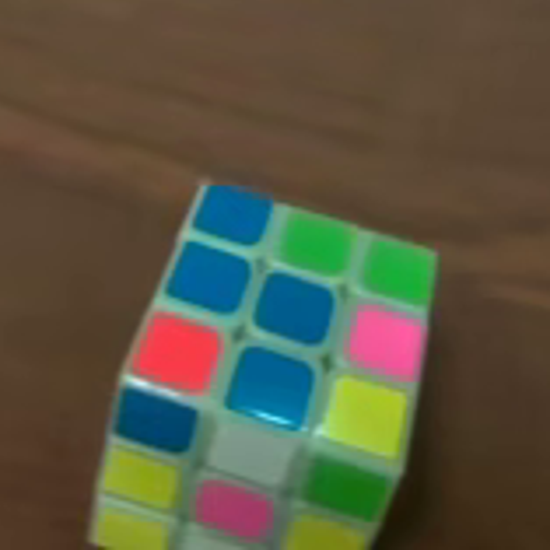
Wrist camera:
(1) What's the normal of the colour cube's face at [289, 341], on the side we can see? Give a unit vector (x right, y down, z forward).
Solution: x=0.20, y=-0.62, z=-0.76
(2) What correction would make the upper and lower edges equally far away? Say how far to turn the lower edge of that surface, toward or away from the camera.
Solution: Turn it 36 deg away from the camera.
